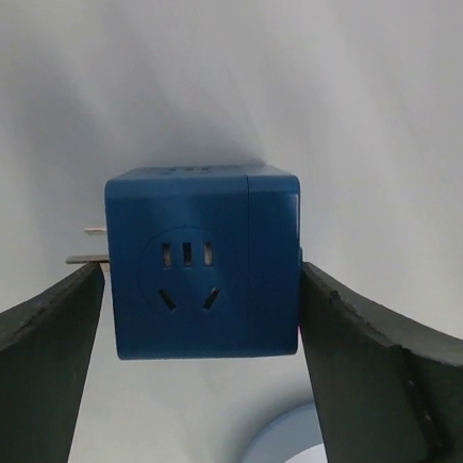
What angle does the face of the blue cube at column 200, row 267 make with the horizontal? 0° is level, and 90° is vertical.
2°
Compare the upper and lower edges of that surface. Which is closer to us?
Upper
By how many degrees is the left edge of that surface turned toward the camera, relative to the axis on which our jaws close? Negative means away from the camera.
-1
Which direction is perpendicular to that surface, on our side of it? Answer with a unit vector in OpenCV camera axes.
x=0.04, y=0.20, z=-0.98
